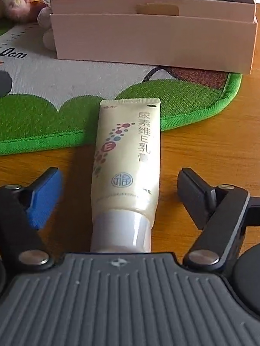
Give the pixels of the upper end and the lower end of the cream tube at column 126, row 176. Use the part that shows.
column 132, row 96 and column 119, row 254
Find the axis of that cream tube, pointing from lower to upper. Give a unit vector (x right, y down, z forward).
[0.06, -0.85, 0.53]
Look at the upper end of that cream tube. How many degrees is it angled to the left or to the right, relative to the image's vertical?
right by 5 degrees
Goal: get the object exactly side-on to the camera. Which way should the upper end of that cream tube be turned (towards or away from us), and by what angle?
turn it towards us by 34 degrees
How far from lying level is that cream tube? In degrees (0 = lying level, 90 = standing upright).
9 degrees
